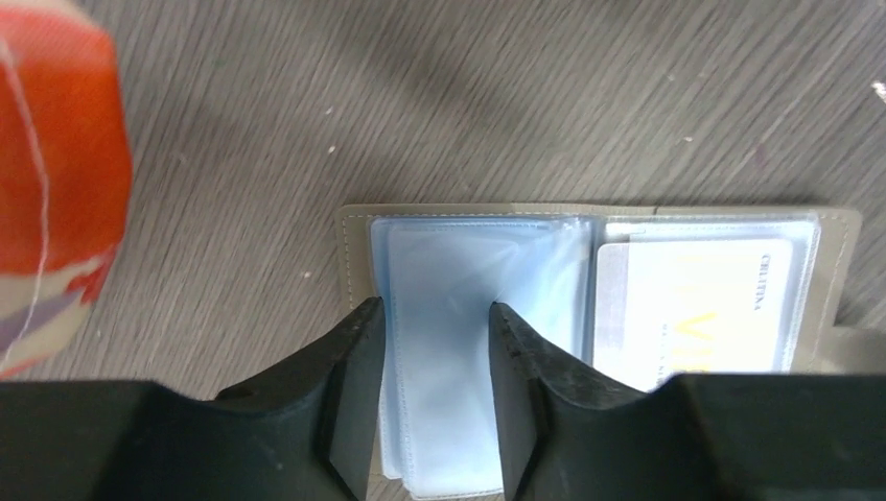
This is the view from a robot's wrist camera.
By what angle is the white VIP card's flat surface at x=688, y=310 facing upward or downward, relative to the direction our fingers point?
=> Up by 35 degrees
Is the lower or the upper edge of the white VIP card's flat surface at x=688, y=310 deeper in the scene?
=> Lower
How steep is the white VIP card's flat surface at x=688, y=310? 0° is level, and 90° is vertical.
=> 7 degrees
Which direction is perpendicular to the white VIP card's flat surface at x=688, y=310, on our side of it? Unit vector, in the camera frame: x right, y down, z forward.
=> (0.04, 0.25, -0.97)
